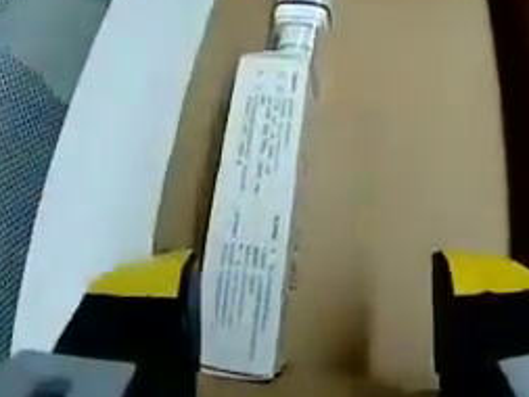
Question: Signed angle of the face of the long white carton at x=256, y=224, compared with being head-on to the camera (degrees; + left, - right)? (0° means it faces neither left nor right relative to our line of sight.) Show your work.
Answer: Normal (right, down, forward): x=-0.17, y=-0.25, z=-0.95
Result: 11

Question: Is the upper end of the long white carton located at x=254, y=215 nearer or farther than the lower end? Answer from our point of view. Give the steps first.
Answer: Ends: upper x=274, y=50; lower x=238, y=378
Axis, lower to upper (right, down, forward): x=0.11, y=-0.97, z=0.24
Result: farther

